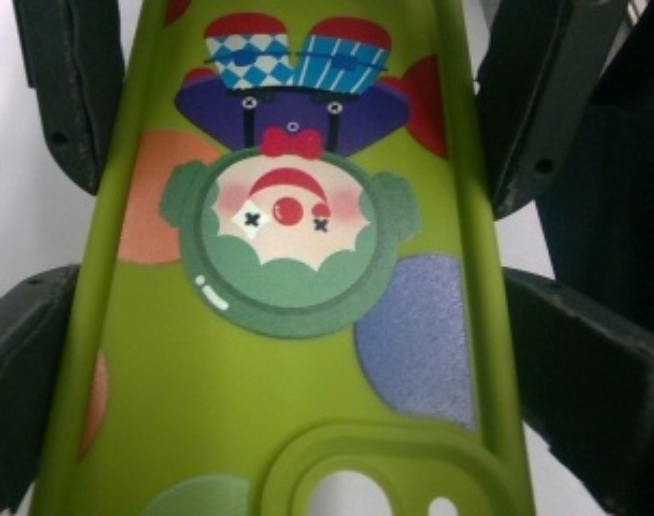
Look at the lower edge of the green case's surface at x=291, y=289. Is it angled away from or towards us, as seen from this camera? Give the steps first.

Normal (right, down, forward): x=0.13, y=-0.38, z=-0.92
Result: towards

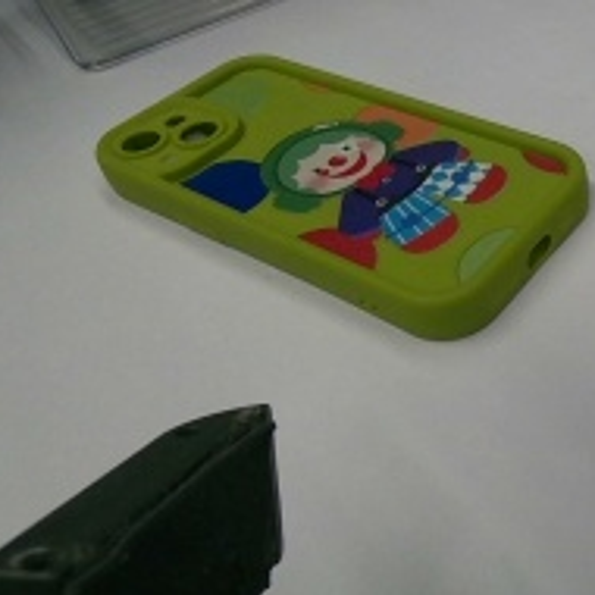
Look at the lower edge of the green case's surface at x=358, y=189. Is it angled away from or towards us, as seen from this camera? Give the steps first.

Normal (right, down, forward): x=-0.31, y=-0.69, z=-0.65
Result: towards

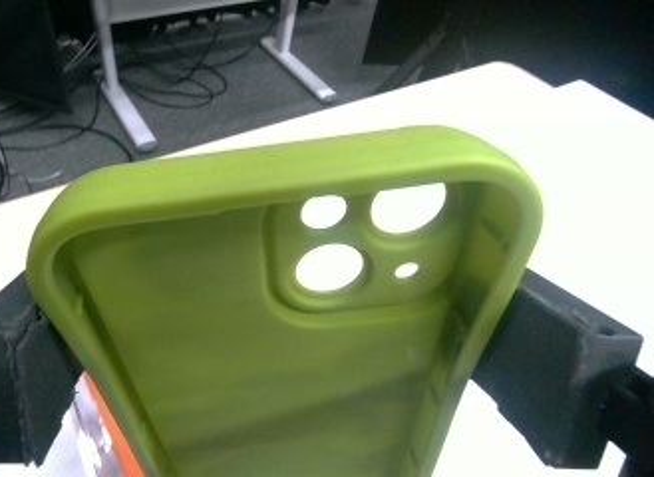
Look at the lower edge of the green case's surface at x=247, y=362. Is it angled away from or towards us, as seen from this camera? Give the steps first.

Normal (right, down, forward): x=0.23, y=0.54, z=-0.81
Result: away

